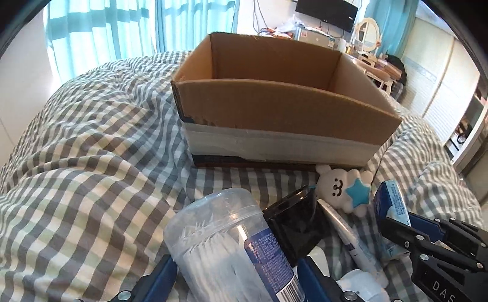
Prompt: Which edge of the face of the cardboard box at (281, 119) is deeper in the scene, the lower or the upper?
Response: The lower edge

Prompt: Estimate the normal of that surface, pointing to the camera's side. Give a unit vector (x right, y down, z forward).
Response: (0.02, 0.72, -0.70)

